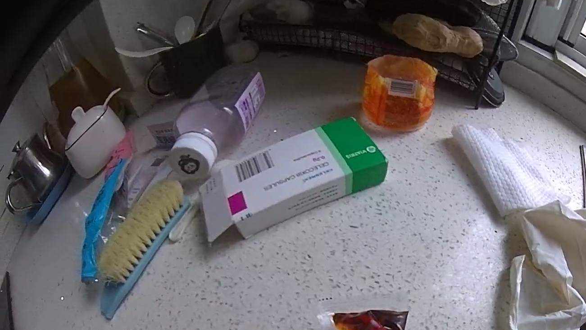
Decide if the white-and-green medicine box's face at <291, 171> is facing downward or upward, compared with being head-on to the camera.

Up.

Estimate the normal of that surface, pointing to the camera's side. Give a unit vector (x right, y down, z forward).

(-0.19, -0.68, -0.71)

